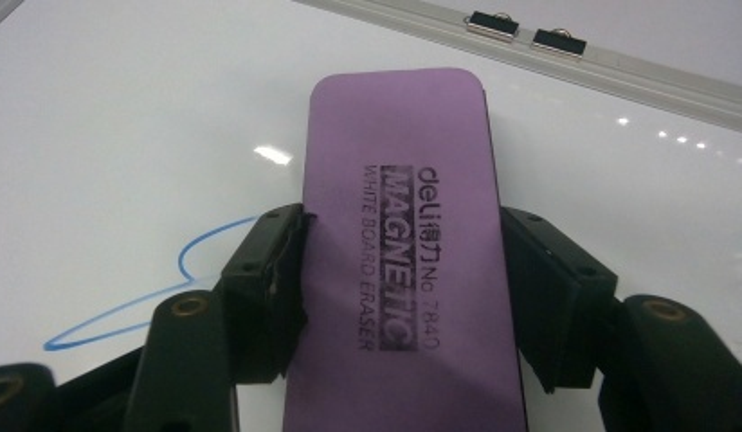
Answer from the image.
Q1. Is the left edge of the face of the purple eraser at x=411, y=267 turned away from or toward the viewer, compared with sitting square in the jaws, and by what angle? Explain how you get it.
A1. Normal (right, down, forward): (-0.08, -0.32, -0.94)
Line between the fingertips: (1.00, 0.01, 0.04)
Result: away by 6 degrees

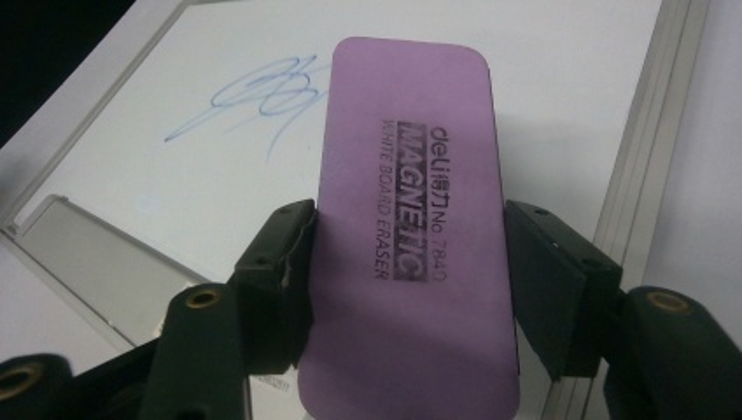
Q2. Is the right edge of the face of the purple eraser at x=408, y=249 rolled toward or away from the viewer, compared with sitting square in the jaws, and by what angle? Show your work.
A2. Normal (right, down, forward): (0.00, -0.34, -0.94)
Line between the fingertips: (1.00, 0.01, 0.01)
Result: 0 degrees

